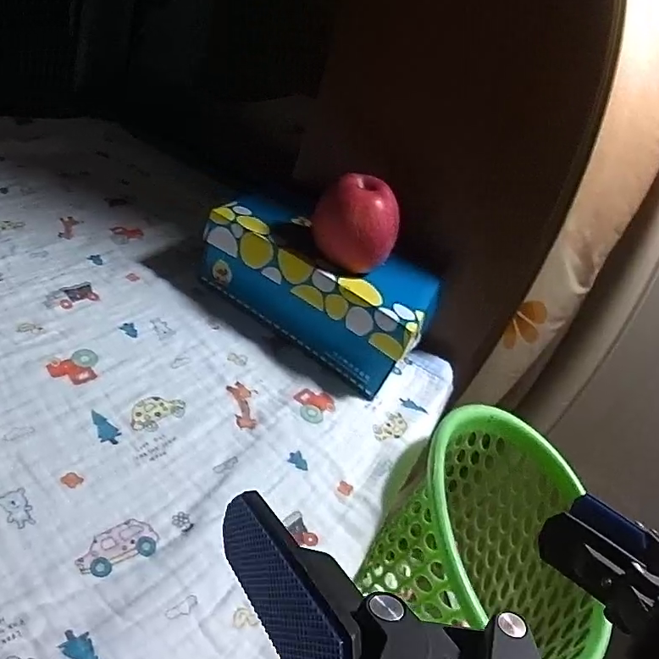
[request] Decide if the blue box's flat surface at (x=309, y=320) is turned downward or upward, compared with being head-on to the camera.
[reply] Down.
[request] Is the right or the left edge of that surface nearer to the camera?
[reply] Right.
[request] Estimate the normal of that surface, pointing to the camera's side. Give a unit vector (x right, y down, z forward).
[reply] x=-0.42, y=0.44, z=-0.79
